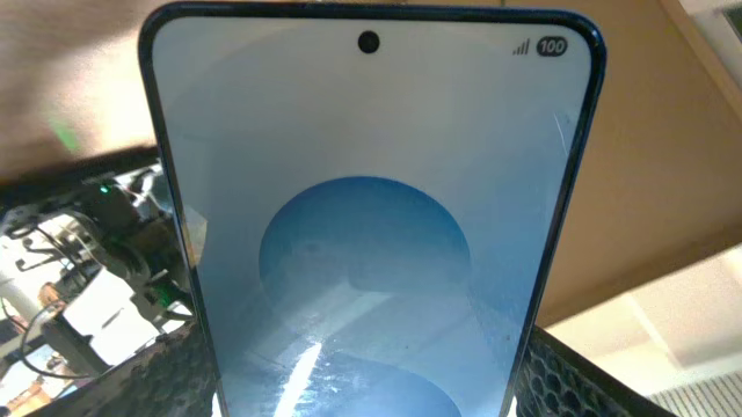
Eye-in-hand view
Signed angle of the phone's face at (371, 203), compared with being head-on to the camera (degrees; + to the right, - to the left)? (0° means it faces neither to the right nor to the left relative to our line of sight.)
-2
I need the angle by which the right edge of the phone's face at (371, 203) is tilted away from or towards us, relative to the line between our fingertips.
2 degrees towards us
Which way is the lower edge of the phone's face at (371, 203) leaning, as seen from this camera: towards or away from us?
Away from us
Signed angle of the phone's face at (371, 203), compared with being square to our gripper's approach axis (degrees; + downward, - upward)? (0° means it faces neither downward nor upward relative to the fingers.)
-3
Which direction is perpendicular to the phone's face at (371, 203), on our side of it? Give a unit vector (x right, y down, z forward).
[-0.04, 0.39, -0.92]
